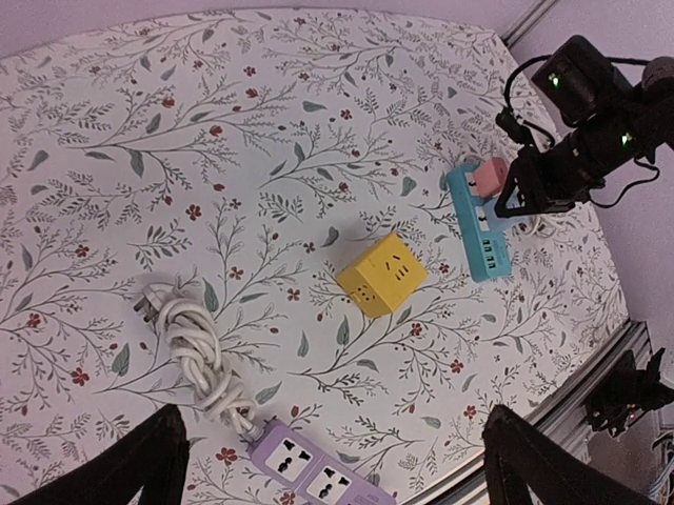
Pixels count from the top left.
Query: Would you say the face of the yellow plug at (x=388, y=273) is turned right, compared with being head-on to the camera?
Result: yep
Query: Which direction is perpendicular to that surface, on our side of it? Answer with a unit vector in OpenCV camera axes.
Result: (0.31, -0.27, -0.91)
